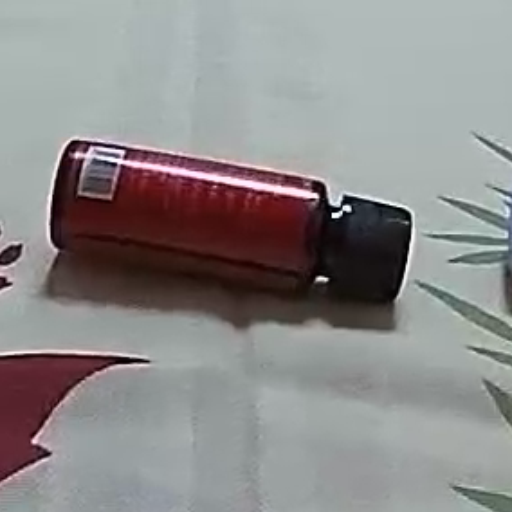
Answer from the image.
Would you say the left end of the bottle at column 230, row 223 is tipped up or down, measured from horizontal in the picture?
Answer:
up
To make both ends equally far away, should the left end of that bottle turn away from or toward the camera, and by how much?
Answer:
turn it toward the camera by 1°
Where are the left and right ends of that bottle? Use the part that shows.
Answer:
column 53, row 191 and column 406, row 262
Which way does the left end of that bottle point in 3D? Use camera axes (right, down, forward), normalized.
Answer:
x=-0.98, y=-0.20, z=0.00
